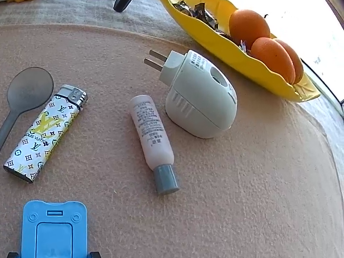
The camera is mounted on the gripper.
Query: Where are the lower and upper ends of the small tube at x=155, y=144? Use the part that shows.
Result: x=169, y=193 and x=137, y=96
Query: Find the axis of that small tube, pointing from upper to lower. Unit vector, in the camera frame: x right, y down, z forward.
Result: [0.32, 0.88, -0.35]
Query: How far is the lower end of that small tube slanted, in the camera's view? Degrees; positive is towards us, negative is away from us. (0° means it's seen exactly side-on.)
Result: 19
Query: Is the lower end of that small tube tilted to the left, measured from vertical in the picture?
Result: No
